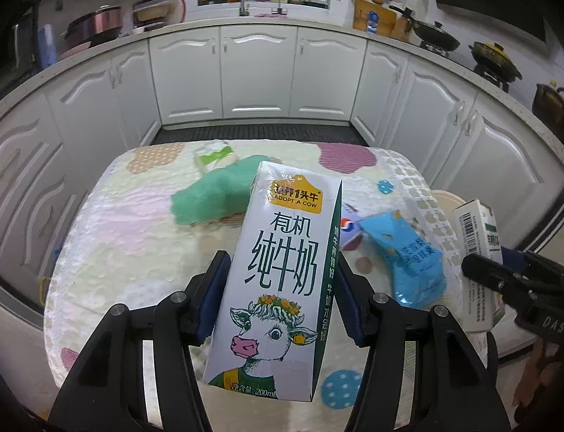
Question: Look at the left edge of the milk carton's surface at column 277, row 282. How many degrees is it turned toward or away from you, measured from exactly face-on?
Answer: toward by 4°

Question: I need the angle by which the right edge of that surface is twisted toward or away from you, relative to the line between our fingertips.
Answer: away by 3°

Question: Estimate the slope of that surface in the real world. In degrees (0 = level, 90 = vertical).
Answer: 14°

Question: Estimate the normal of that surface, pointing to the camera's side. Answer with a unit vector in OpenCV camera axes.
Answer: [0.09, -0.42, -0.90]

